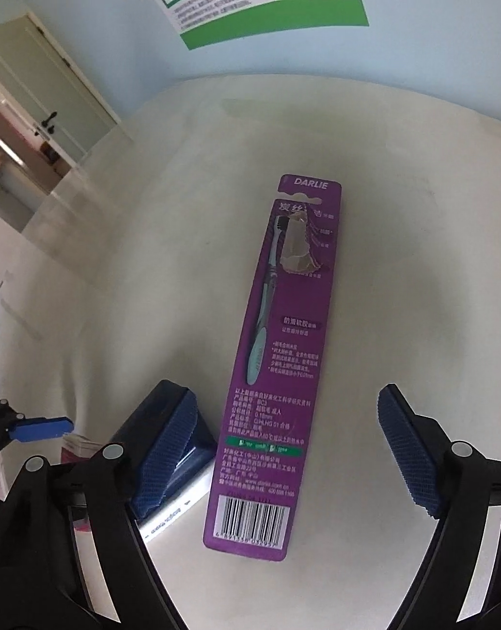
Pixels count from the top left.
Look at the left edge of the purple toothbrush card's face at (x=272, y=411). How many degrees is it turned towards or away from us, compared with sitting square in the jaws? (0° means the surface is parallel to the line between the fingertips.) 1° towards.
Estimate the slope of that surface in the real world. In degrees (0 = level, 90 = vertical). 21°.
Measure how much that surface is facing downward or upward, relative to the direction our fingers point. 34° up.
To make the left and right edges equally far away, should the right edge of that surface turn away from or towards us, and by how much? Turn it 2° away from us.
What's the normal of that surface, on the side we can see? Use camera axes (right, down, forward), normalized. (-0.09, -0.33, -0.94)
